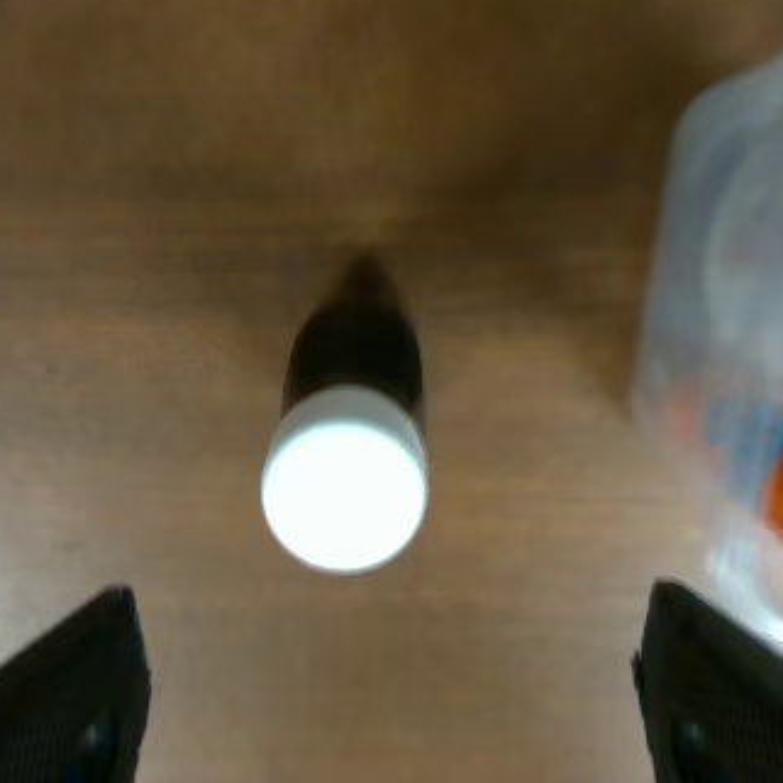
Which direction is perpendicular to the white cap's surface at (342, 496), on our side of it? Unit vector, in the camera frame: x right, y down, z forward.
[0.01, 0.25, -0.97]
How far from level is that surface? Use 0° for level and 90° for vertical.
2 degrees
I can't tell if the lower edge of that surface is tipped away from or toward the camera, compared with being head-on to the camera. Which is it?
Away from the camera
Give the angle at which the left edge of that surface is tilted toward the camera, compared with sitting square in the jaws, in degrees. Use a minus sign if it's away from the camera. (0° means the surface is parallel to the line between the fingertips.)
1
